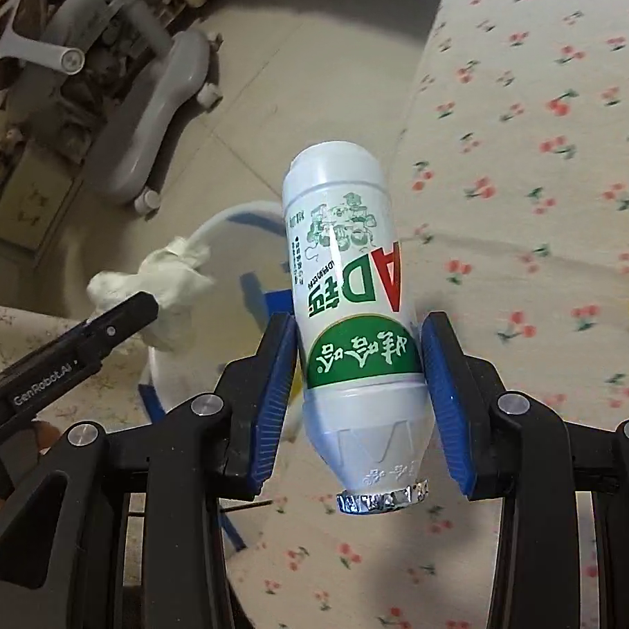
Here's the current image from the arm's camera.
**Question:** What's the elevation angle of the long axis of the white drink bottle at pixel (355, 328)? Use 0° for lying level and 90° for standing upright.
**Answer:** 7 deg.

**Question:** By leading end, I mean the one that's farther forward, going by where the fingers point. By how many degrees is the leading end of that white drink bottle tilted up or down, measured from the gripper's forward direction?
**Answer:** 49 deg up.

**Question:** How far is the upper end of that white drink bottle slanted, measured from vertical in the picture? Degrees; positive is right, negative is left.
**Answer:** -8

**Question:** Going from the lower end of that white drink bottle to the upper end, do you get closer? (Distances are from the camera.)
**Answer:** Nope.

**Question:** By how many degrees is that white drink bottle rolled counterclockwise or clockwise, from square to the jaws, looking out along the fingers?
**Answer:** 11 deg counterclockwise.

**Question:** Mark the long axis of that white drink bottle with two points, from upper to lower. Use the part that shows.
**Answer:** (330, 141) and (383, 512)

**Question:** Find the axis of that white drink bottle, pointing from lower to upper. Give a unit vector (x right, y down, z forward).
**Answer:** (-0.10, -0.97, 0.24)

